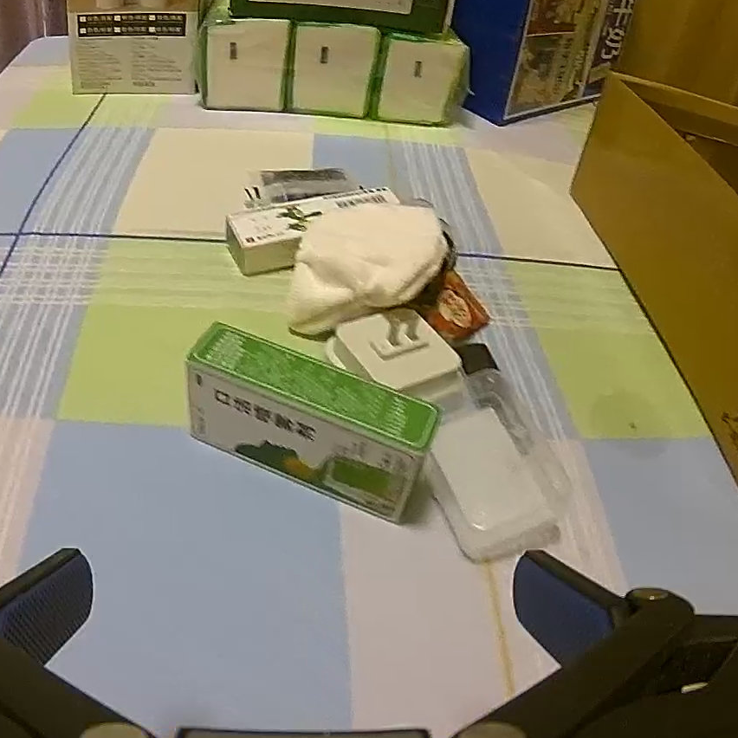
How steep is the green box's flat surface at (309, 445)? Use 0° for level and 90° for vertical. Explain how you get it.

Normal (right, down, forward): x=-0.34, y=0.61, z=-0.72
Up: x=0.17, y=-0.68, z=-0.71
Result: 88°

